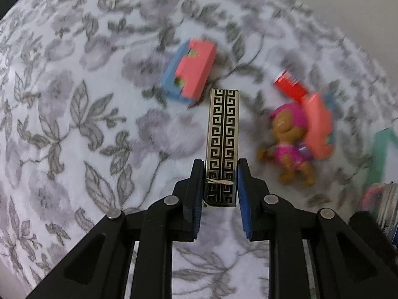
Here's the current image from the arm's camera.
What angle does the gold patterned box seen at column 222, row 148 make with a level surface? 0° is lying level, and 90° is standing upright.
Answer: 6 degrees
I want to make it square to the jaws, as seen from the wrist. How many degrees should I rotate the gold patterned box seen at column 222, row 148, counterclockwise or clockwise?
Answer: Turn it CCW by 4 degrees
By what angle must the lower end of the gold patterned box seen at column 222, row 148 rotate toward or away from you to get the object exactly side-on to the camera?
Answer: Turn it away from me by 5 degrees
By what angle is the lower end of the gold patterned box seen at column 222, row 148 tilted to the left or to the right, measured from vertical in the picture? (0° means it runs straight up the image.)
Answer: Left by 3 degrees
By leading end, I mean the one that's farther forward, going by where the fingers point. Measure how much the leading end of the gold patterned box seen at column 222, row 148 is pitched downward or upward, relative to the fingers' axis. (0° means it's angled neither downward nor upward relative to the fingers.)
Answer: Up by 61 degrees
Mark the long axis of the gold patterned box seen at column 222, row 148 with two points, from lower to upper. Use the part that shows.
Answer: column 219, row 206 and column 226, row 89
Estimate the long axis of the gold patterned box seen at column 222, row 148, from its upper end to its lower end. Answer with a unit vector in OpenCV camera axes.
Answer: x=-0.08, y=1.00, z=-0.06
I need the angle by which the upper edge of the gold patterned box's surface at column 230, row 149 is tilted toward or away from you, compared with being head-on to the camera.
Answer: Away by 3 degrees
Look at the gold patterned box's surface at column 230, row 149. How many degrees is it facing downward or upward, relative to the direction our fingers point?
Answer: Up by 29 degrees
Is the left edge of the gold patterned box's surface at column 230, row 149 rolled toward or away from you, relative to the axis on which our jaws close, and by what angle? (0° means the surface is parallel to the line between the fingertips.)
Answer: Toward by 2 degrees
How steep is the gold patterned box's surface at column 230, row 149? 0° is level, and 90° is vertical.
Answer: 9 degrees
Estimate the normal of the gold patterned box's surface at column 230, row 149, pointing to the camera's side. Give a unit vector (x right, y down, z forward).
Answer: x=-0.06, y=-0.06, z=-1.00
